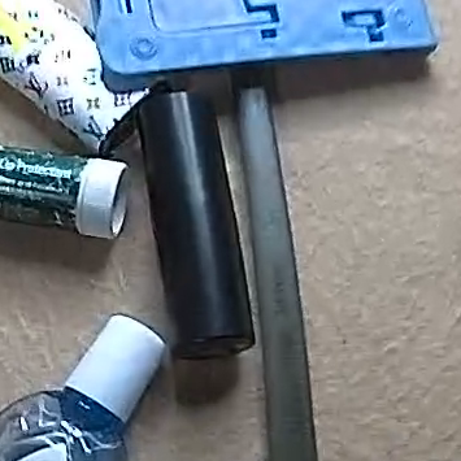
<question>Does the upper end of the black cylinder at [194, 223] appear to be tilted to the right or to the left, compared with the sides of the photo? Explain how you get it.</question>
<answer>Ends: upper [165, 87]; lower [220, 360]
Result: Left.</answer>
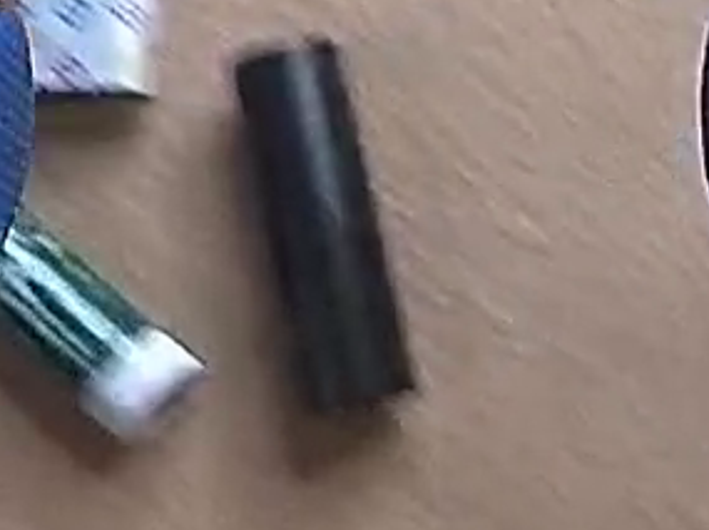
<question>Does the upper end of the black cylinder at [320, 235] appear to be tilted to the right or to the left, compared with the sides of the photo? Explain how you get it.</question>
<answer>Ends: upper [283, 42]; lower [359, 426]
Result: Left.</answer>
